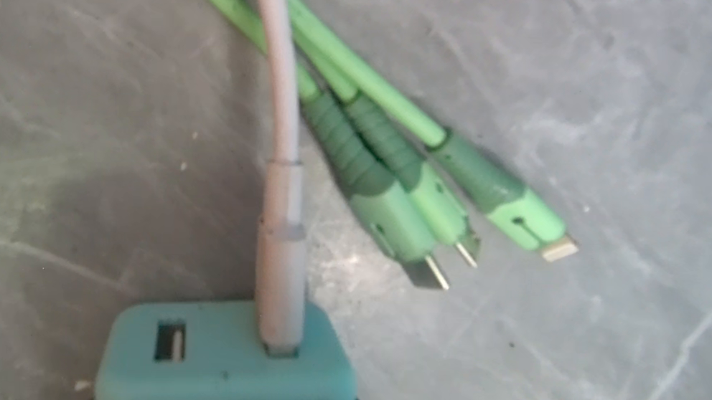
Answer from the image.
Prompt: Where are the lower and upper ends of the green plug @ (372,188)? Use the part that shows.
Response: (441,292) and (310,95)

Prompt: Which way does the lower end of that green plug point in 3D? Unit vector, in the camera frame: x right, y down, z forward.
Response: x=0.54, y=0.78, z=0.31

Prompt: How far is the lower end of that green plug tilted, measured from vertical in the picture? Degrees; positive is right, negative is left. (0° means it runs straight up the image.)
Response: 34

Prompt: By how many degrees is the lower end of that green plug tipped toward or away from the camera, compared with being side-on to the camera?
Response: away by 19 deg

